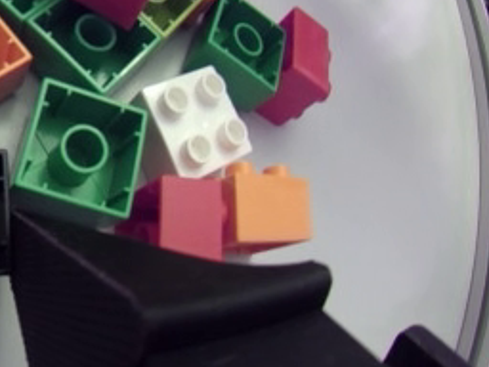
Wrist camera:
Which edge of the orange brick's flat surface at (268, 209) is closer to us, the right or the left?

Left.

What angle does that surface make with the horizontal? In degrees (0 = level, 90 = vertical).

1°.

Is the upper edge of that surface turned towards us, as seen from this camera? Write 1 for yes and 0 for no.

0

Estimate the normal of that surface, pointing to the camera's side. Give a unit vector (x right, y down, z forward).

x=0.61, y=-0.25, z=-0.75

